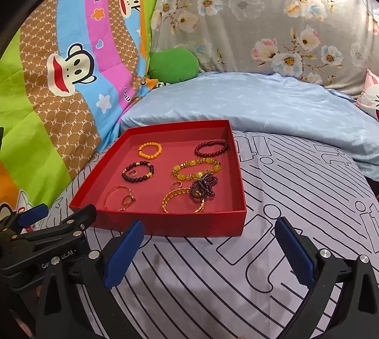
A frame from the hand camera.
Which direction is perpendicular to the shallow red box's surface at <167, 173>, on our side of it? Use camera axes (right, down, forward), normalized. x=-0.14, y=-0.77, z=-0.62
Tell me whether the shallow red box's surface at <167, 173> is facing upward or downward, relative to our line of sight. Up
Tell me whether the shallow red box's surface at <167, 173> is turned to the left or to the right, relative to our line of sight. Left
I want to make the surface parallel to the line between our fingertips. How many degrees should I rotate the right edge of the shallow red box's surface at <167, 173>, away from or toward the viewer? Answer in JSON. {"turn": "away", "degrees": 4}
